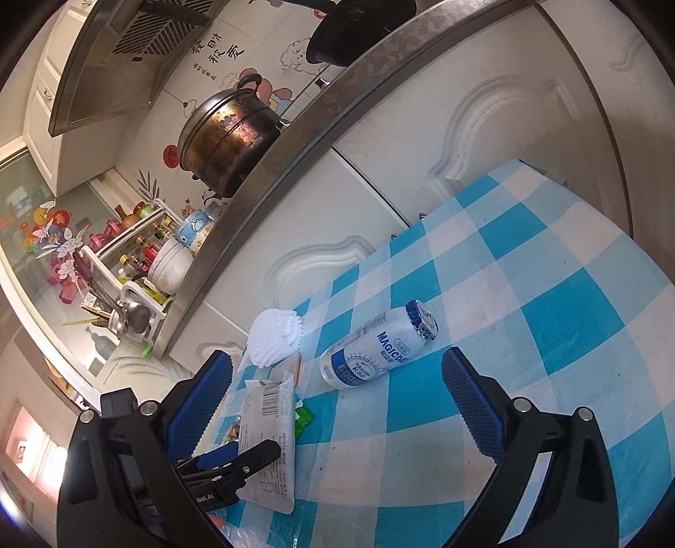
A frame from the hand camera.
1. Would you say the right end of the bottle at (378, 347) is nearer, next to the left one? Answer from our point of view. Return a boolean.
True
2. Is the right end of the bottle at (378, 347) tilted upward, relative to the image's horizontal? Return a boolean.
True
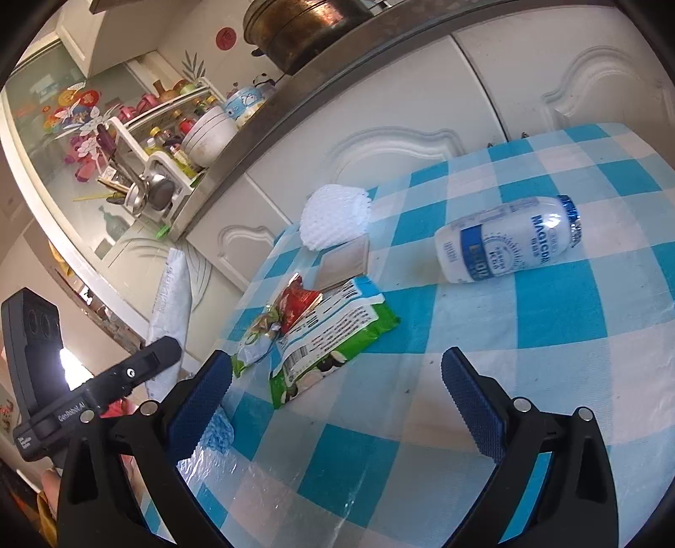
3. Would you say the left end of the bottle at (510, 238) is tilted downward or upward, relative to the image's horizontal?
Down
